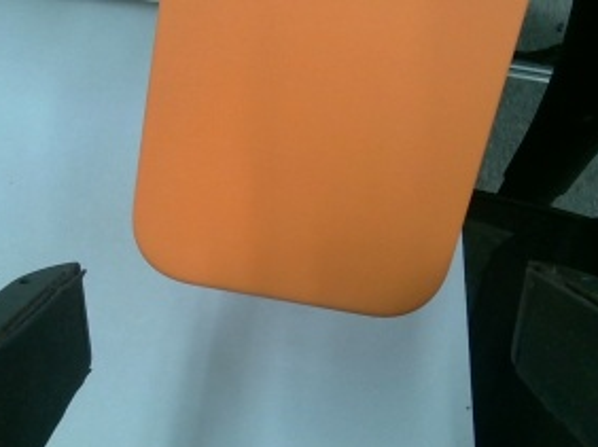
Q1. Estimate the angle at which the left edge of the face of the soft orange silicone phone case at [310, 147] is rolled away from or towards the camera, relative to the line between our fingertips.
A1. 0°

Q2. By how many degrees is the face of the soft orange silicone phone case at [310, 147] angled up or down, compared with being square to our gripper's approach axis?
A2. up by 4°

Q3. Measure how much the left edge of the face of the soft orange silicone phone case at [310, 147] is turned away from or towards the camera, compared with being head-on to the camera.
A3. towards by 7°

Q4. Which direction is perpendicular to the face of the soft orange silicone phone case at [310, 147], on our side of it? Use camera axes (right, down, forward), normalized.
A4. x=0.09, y=0.17, z=-0.98

